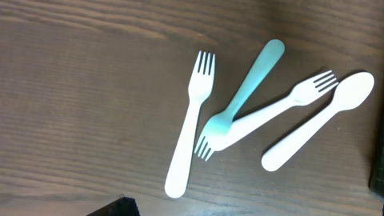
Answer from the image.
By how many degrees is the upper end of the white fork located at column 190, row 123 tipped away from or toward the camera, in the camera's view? Away by 2°
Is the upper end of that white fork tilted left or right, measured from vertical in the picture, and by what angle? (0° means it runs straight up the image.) Right by 14°
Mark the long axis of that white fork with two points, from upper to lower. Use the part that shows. column 208, row 52 and column 171, row 197
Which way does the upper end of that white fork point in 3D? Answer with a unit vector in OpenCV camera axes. (0.24, -0.97, 0.09)
